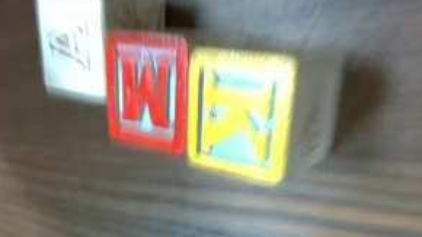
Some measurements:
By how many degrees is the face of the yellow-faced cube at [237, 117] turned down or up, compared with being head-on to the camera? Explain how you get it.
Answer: Normal (right, down, forward): [-0.55, 0.17, -0.82]
Result: 11 degrees down.
